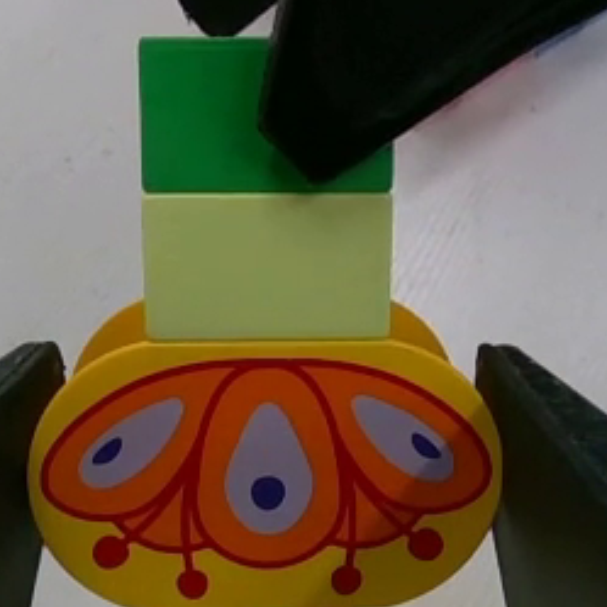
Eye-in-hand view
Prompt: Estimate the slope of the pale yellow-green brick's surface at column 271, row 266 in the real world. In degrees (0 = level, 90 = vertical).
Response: 38 degrees

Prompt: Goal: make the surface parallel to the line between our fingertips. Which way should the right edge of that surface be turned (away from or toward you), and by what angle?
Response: Turn it 3 degrees toward me

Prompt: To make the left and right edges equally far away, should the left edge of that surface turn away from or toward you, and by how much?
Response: Turn it 1 degree away from me

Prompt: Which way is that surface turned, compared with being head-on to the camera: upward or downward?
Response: Downward

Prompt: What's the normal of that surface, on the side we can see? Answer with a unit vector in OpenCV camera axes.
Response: (0.05, 0.24, -0.97)

